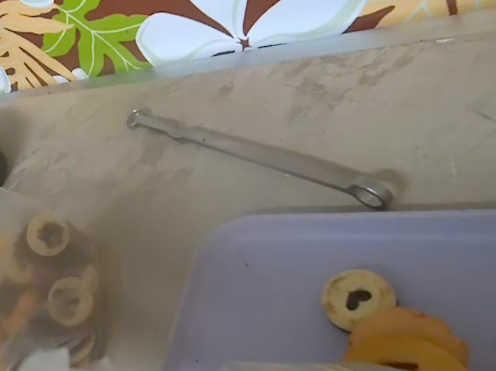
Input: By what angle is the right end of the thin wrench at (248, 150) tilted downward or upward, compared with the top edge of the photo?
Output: 17 degrees downward
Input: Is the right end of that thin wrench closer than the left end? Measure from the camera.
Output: yes
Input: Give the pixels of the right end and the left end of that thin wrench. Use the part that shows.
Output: (395, 195) and (128, 114)
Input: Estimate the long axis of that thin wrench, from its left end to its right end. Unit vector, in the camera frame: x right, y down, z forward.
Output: (0.71, 0.28, -0.64)
